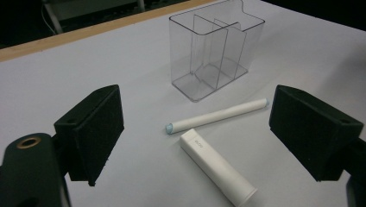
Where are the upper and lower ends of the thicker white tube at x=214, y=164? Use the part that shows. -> x=183, y=133 and x=249, y=199
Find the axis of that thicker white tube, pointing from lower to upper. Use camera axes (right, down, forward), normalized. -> [-0.62, -0.54, 0.57]
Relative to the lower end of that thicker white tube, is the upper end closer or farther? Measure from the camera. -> Farther
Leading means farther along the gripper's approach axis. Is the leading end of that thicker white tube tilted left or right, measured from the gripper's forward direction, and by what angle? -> 42° left
